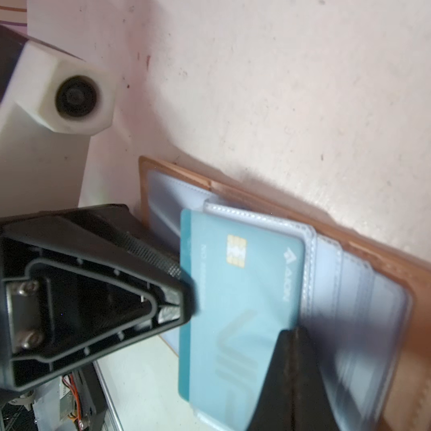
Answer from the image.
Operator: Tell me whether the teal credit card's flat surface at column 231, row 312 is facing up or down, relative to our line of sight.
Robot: Down
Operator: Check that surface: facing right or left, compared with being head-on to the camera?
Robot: Left
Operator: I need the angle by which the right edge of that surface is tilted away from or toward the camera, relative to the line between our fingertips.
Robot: Toward by 32°
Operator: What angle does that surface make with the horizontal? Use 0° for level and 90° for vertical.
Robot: 6°
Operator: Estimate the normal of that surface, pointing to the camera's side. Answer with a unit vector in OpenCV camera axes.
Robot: (-0.73, 0.19, -0.66)
